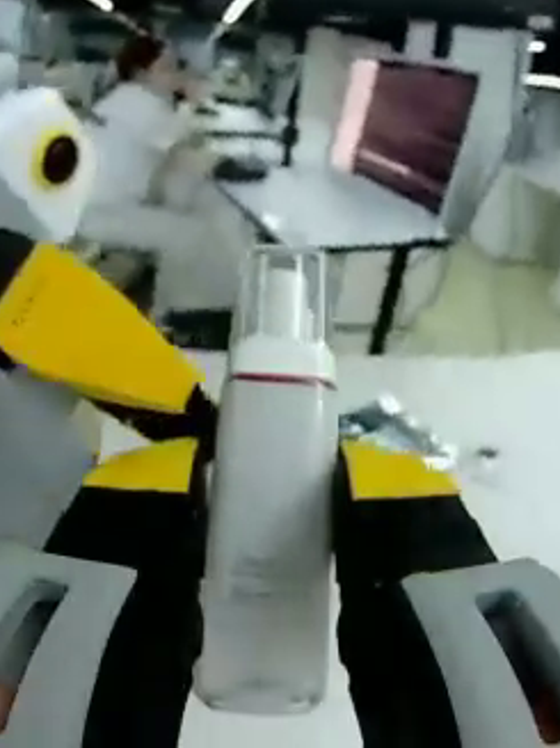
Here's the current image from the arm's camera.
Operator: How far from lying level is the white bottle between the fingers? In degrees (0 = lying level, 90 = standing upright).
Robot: 37°
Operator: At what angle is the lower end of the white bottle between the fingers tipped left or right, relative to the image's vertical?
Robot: left by 4°
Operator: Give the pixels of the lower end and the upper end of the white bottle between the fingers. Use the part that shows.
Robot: x=259, y=714 and x=288, y=249
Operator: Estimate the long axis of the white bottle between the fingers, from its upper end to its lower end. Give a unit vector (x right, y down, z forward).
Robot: x=-0.05, y=0.95, z=-0.30
